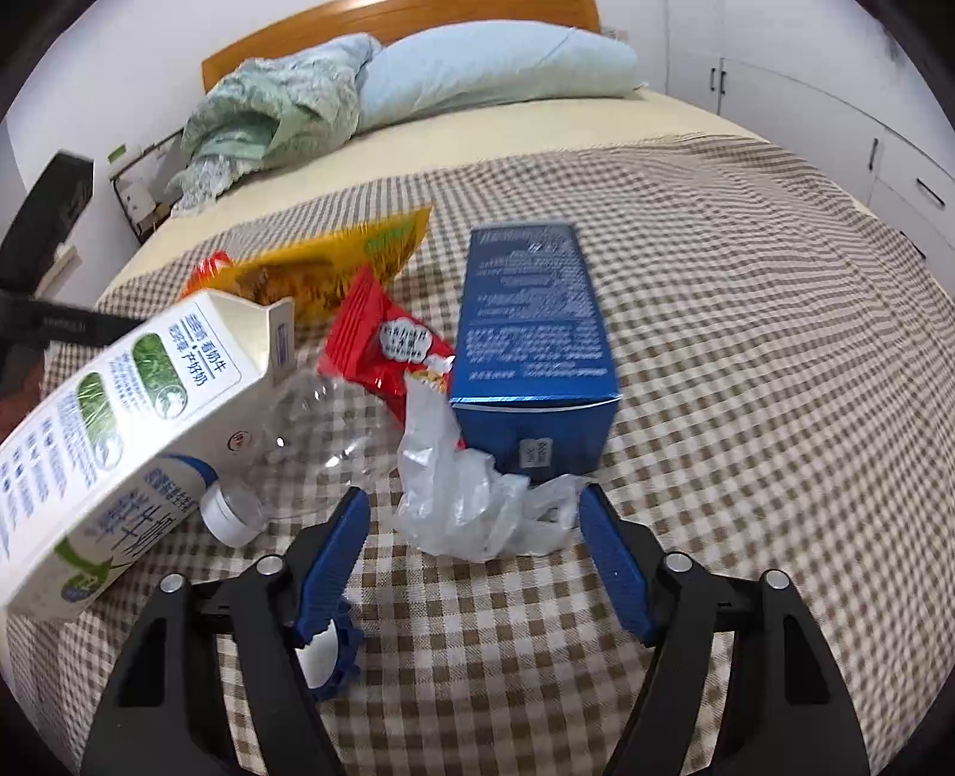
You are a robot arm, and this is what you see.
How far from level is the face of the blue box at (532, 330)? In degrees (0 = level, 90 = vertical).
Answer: 0°.
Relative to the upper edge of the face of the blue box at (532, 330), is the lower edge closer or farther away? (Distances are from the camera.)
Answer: Closer.
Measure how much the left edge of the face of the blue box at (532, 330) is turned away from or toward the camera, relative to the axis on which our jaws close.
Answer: 7° away.
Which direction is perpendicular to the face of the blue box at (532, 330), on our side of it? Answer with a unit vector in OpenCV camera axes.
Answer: [-0.11, -0.62, -0.78]
